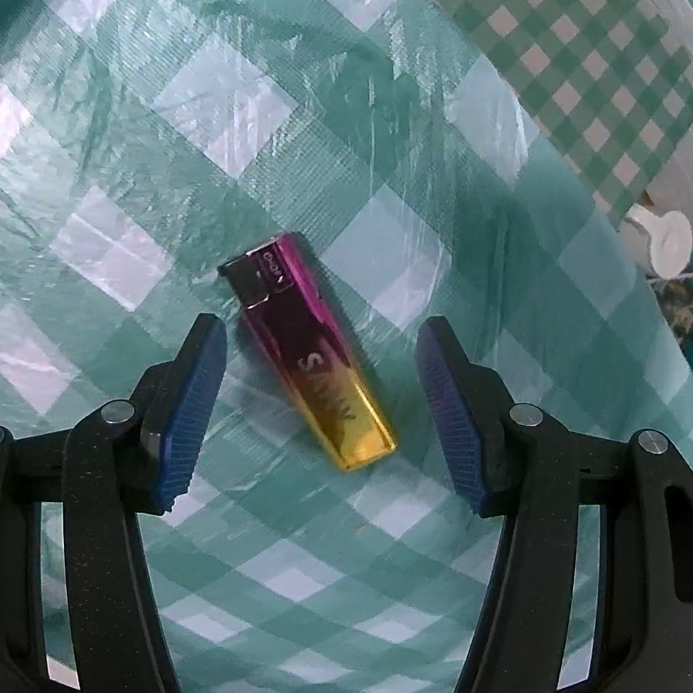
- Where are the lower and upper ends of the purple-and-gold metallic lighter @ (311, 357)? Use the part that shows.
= (370, 464) and (255, 247)
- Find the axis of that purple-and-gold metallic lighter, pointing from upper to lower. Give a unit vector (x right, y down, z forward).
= [0.42, 0.84, 0.35]
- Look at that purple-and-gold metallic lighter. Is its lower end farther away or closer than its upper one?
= farther away
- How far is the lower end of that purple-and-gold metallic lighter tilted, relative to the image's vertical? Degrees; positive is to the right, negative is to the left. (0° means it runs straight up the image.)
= 28
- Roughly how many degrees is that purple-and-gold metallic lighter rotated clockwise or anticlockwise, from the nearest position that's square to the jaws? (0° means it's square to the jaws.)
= anticlockwise by 26°
